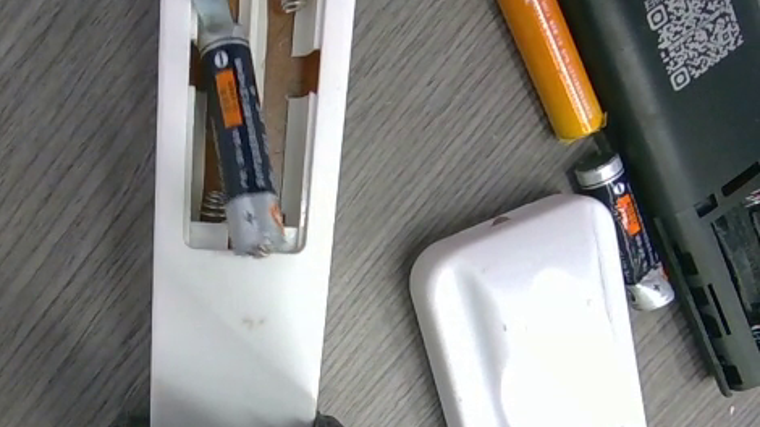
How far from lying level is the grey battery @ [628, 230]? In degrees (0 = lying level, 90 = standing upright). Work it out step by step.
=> Ends: lower [660, 308]; upper [596, 152]
Axis, upper to lower (right, down, forward): [0.48, 0.83, 0.27]
Up: [0.38, 0.08, -0.92]
Result: 0°
